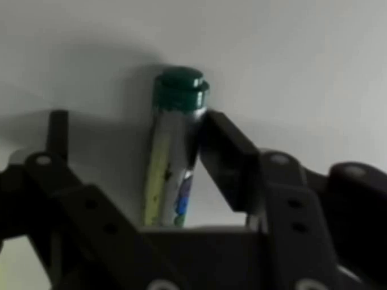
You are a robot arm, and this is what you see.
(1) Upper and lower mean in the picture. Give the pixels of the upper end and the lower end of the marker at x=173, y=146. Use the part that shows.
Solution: x=186, y=67 and x=159, y=228
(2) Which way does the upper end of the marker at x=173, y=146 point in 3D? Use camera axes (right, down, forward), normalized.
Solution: [0.18, -0.88, -0.43]
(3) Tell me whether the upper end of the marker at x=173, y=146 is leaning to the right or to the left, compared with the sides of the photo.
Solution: right
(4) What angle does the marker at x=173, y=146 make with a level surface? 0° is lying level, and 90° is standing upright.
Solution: 1 deg
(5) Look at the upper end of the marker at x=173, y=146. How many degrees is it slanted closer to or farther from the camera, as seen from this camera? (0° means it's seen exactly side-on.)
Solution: closer by 27 deg
